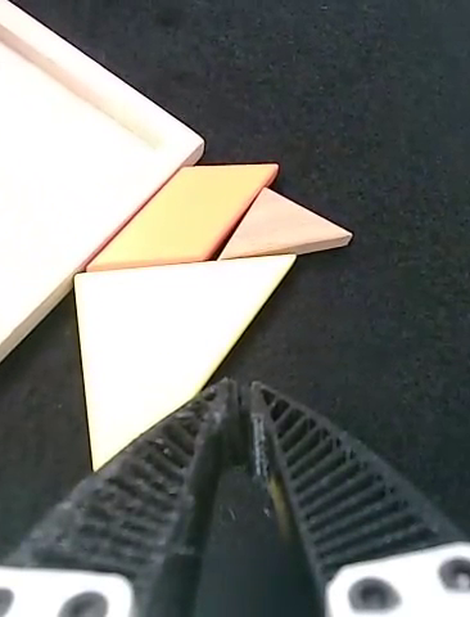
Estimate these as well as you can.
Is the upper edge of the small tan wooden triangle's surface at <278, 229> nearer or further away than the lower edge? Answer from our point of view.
Further away.

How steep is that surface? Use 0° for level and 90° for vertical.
0°.

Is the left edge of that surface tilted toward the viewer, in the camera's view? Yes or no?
Yes.

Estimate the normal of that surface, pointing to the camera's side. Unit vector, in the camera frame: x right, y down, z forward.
[0.18, -0.34, -0.92]

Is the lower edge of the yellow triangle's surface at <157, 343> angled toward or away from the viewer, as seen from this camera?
Toward the viewer.

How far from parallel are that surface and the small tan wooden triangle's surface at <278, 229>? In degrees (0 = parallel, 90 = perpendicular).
2°.

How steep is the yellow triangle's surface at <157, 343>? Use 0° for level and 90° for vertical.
2°.

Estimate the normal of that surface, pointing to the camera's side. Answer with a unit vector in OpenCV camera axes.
[0.18, -0.38, -0.91]

